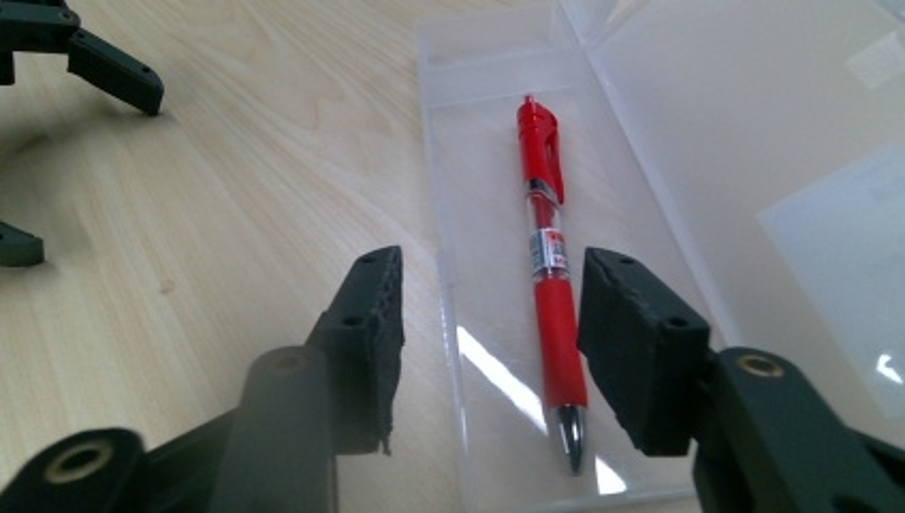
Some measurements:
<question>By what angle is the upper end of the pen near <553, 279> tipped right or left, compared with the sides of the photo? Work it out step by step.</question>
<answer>Ends: upper <532, 96>; lower <573, 473>
Result: 6° left</answer>
